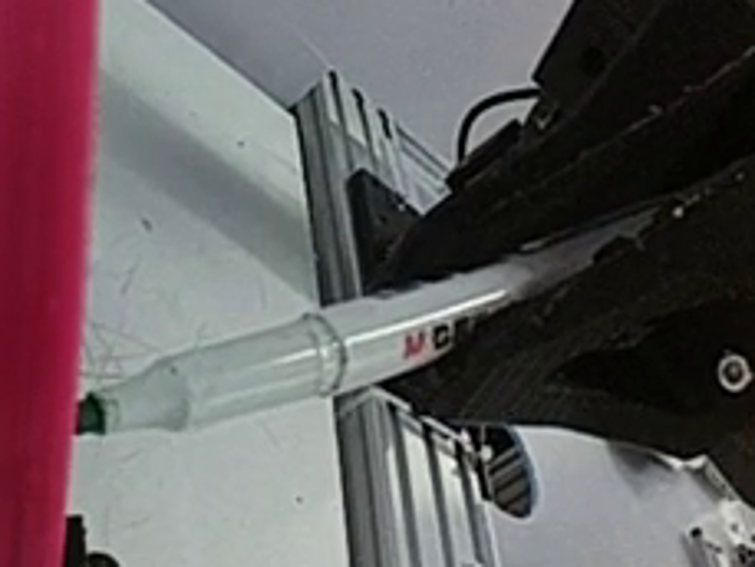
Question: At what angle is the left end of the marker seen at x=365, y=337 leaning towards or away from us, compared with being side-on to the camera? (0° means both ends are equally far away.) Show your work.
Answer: Ends: left x=80, y=427; right x=644, y=229
Axis, right to left (right, down, forward): x=-0.74, y=0.23, z=-0.63
Result: Towards by 41°.

